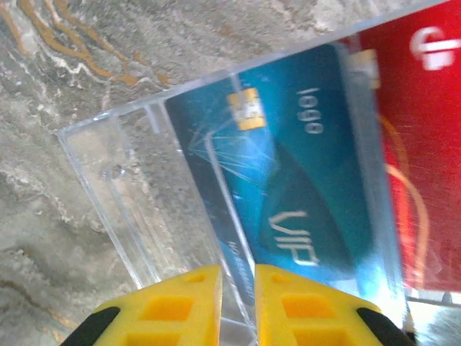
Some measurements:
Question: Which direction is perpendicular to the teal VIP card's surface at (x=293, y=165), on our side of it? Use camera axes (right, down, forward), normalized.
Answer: (-0.41, 0.40, -0.82)

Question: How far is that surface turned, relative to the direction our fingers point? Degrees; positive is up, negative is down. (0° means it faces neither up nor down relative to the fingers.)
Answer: 0

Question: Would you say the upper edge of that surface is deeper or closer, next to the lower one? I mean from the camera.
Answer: Closer

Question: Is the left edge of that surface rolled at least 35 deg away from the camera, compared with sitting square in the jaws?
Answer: No

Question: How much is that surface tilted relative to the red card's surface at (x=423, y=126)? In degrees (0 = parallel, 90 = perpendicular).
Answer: 3 deg

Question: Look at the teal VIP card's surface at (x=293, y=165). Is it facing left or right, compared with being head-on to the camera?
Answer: Left

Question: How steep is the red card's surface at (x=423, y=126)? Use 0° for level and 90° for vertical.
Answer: 71 deg

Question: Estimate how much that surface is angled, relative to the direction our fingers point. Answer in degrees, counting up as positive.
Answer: -2

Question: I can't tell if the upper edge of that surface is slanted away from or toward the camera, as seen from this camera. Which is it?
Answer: Toward

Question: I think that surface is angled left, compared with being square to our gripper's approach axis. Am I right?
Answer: Yes

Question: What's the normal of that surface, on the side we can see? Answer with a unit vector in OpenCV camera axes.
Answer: (-0.38, 0.43, -0.82)

